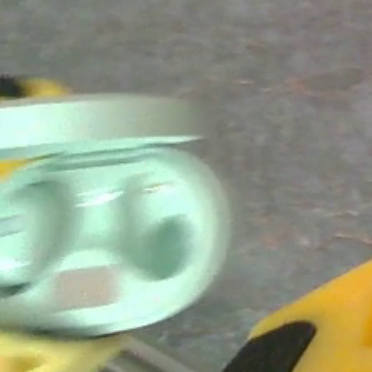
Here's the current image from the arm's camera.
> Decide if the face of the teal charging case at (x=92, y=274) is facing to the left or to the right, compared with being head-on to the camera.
Left.
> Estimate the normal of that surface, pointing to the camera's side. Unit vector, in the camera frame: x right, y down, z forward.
x=-0.41, y=-0.04, z=-0.91
